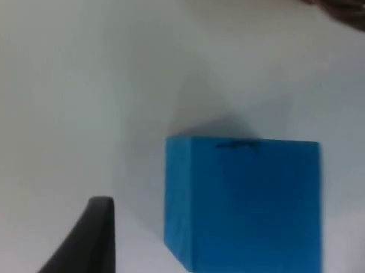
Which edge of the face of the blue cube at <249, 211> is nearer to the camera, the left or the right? Left
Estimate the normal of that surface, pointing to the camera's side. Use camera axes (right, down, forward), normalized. (0.19, -0.07, -0.98)
